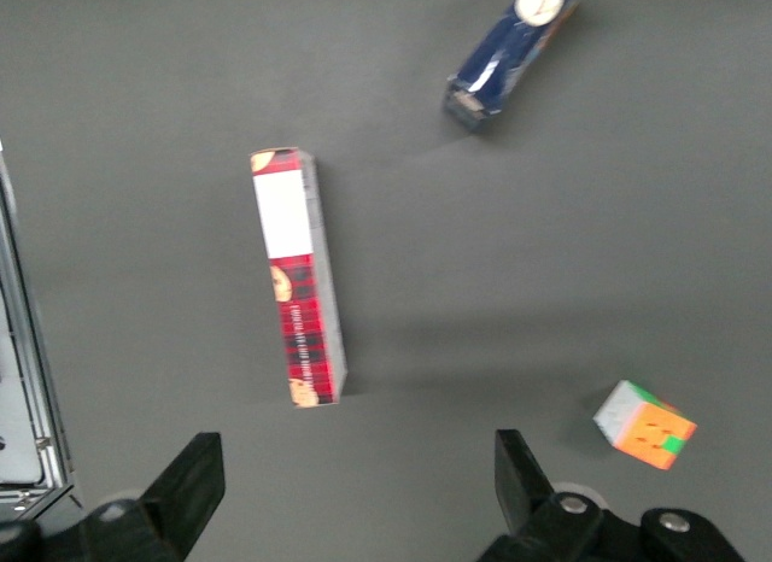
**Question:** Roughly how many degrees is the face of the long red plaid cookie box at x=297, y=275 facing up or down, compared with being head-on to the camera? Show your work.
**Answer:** Normal (right, down, forward): [-0.05, 0.18, -0.98]
Result: Down by 10 degrees.

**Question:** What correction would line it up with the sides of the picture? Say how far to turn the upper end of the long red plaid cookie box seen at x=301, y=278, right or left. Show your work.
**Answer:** Ends: upper x=279, y=148; lower x=322, y=405
Result: Turn it right by 9 degrees.

